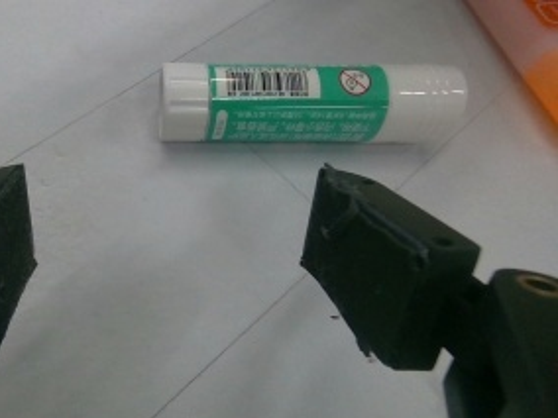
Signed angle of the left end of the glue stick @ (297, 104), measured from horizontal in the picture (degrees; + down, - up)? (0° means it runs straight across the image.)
-1
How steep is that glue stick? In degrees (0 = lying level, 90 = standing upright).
0°.
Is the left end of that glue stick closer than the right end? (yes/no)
Yes.
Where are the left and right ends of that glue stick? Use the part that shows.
(160, 102) and (465, 106)
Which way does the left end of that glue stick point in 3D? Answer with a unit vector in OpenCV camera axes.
[-0.94, -0.01, -0.33]
